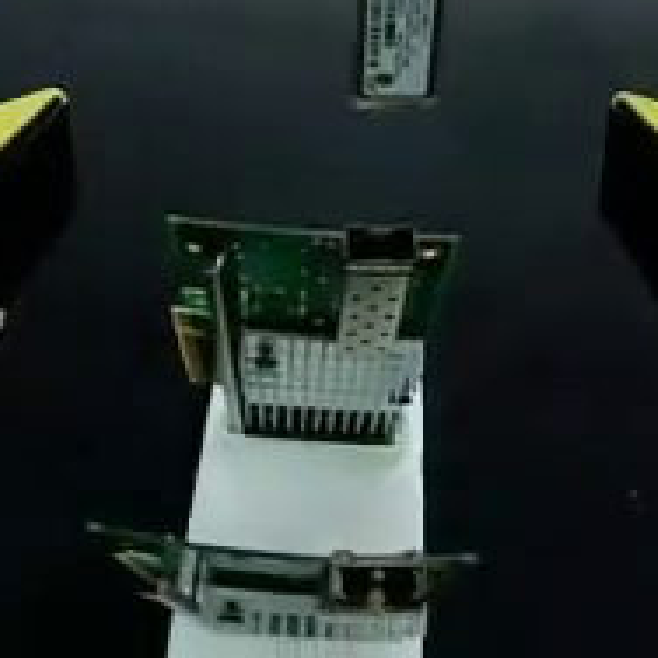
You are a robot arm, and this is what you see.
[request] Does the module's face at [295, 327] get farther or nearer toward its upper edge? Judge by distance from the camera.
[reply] nearer
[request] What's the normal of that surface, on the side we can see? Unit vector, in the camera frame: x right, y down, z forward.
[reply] [-0.06, 0.84, -0.54]
